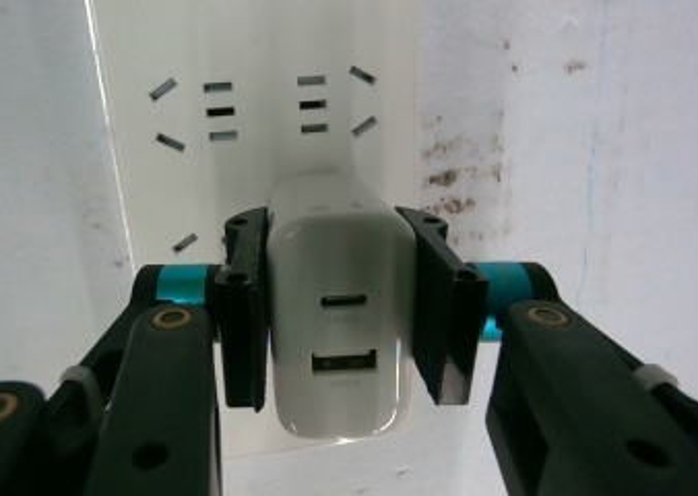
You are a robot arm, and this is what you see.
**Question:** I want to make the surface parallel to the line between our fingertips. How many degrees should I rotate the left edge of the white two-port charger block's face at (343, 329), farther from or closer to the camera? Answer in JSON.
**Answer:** {"turn": "farther", "degrees": 2}

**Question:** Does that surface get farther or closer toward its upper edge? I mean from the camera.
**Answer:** Closer.

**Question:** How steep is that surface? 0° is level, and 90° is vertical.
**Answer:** 5 degrees.

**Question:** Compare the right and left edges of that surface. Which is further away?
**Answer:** Right.

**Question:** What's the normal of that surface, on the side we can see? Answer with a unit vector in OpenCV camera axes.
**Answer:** (0.18, 0.23, -0.96)

